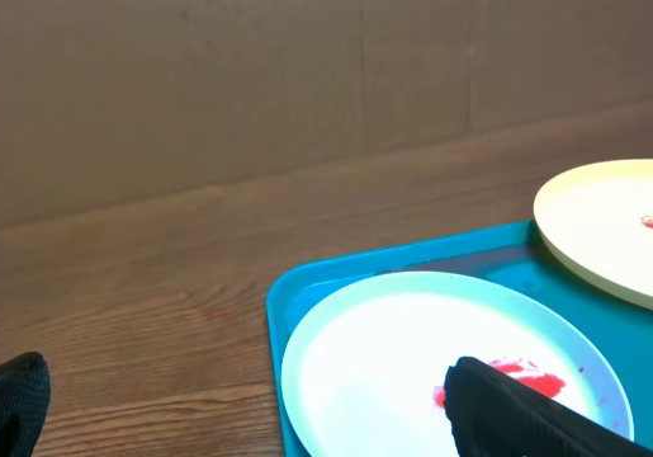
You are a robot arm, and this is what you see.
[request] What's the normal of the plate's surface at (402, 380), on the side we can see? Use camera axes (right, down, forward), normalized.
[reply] [-0.13, -0.83, -0.54]
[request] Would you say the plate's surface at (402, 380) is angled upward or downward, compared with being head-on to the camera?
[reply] Up
